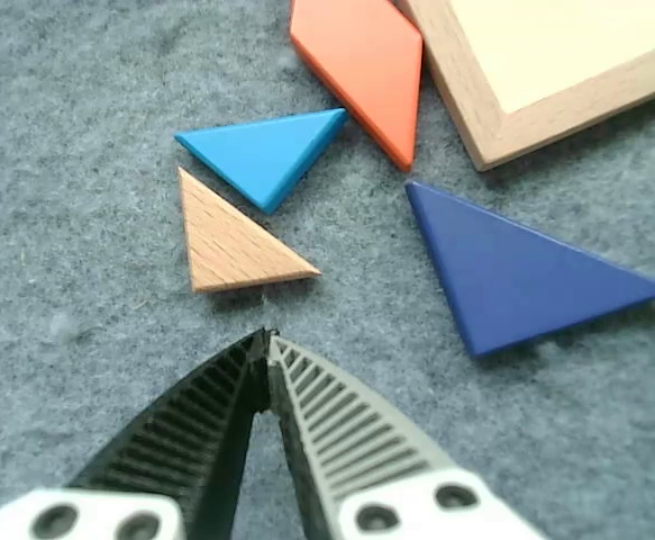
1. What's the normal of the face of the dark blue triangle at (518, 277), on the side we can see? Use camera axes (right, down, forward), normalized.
[-0.09, -0.09, -0.99]
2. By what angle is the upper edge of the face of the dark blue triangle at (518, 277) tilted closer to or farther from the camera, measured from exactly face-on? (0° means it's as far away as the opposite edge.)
5° farther.
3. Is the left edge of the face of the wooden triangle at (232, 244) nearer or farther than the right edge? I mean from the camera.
Farther.
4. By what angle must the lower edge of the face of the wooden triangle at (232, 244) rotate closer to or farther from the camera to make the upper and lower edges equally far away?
Turn it 8° farther from the camera.
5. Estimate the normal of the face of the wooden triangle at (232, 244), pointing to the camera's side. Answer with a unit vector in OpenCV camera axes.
[-0.08, -0.08, -0.99]
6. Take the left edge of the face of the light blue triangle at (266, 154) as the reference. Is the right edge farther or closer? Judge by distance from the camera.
Closer.
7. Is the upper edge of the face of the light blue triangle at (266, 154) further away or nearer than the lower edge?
Further away.
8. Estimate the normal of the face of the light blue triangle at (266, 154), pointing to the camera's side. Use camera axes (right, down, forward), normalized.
[-0.11, -0.09, -0.99]
